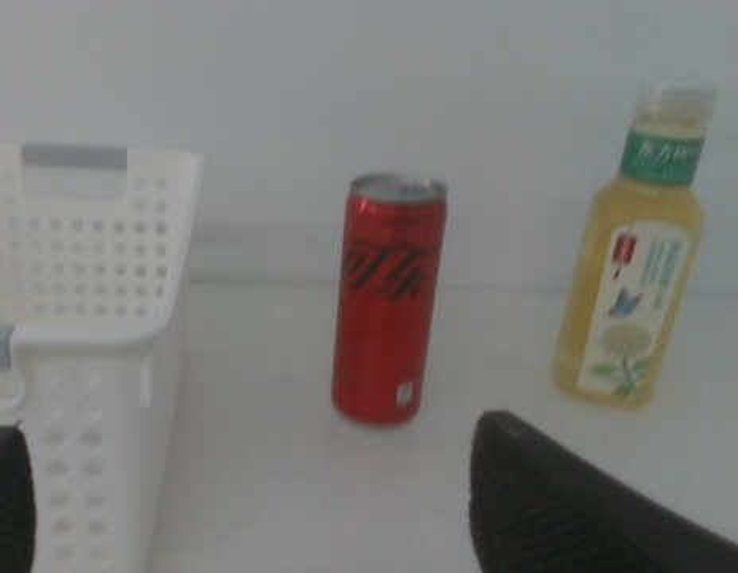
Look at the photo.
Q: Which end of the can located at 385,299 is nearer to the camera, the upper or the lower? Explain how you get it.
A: Ends: lower 370,424; upper 401,174
Axis, upper to lower (right, down, forward): (-0.10, 0.89, 0.45)
Result: Upper.
